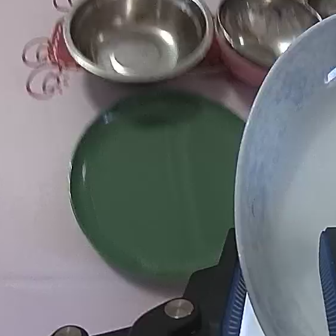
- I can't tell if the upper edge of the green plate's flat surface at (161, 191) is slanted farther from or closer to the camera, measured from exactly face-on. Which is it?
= farther
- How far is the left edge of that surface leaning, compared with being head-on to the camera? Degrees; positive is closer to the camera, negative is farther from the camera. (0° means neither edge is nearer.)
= 4
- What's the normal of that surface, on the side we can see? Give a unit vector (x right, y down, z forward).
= x=0.09, y=-0.43, z=-0.90
